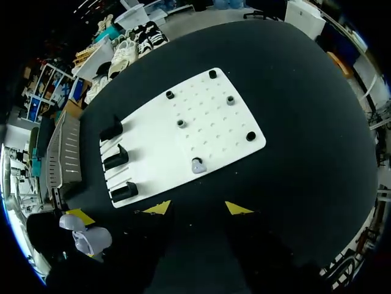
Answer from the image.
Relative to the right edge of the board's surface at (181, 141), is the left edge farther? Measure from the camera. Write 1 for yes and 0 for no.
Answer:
1
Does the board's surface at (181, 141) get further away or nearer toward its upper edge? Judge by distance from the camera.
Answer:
Further away
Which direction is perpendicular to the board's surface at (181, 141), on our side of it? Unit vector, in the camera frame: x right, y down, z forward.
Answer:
x=-0.25, y=-0.16, z=-0.96
